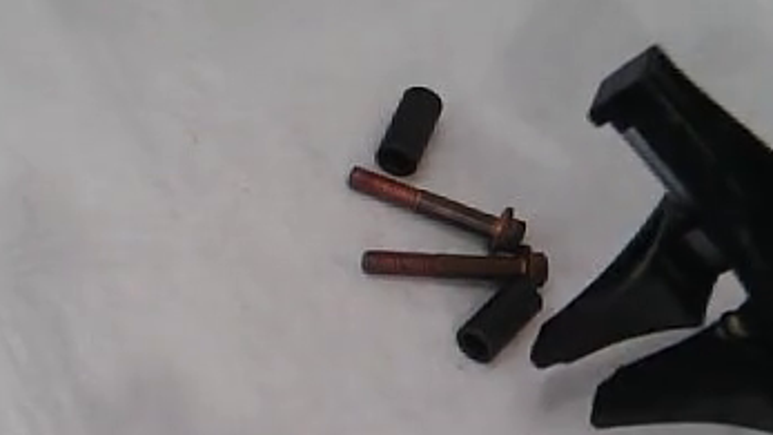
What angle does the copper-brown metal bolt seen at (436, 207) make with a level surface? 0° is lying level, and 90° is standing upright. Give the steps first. Ends: right (524, 238); left (349, 176)
Axis, left to right (right, down, forward): x=0.94, y=0.34, z=0.09
Up: x=0.32, y=-0.47, z=-0.82
Result: 4 degrees.
